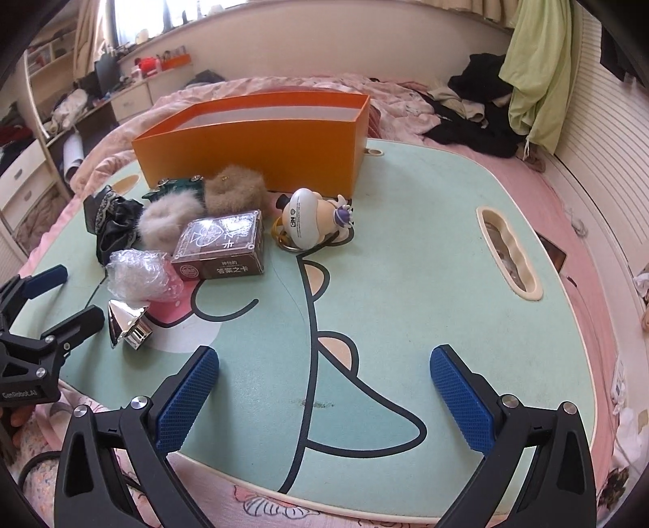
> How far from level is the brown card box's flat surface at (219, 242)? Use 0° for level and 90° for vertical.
3°
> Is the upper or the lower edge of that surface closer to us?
Lower
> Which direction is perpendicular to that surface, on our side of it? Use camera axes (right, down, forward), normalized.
x=-0.02, y=-0.62, z=-0.78
